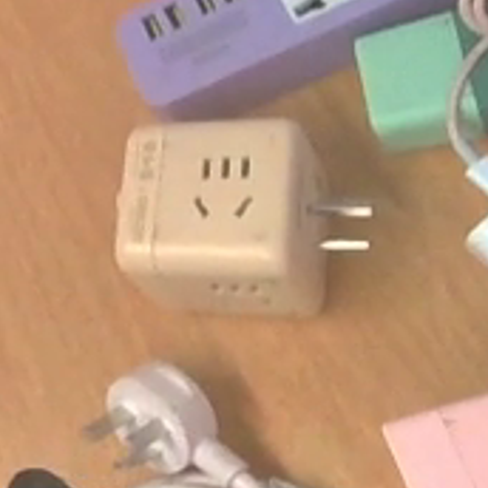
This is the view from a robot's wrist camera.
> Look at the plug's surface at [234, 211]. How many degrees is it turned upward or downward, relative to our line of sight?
23° upward.
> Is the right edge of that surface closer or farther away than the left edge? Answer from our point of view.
Closer.
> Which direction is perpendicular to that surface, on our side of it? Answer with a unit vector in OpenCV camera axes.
(-0.23, -0.35, -0.91)
